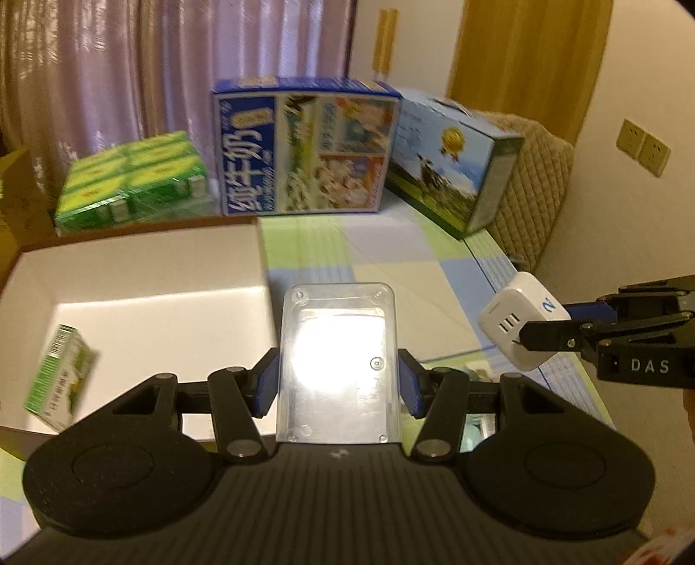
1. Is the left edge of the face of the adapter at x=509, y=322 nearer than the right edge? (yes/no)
No
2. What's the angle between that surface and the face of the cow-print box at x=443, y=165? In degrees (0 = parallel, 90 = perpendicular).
11 degrees
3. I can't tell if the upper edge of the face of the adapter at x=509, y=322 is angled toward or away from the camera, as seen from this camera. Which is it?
Toward
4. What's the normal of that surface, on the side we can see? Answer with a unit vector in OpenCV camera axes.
(-0.73, 0.27, -0.63)
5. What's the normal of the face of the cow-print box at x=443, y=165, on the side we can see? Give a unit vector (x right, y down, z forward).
(-0.80, 0.37, -0.47)
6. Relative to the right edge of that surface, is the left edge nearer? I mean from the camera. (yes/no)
No
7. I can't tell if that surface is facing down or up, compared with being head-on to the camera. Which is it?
Down
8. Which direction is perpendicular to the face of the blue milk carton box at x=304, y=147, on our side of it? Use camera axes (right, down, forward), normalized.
(0.22, 0.73, -0.65)
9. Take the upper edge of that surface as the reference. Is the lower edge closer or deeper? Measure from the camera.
Deeper
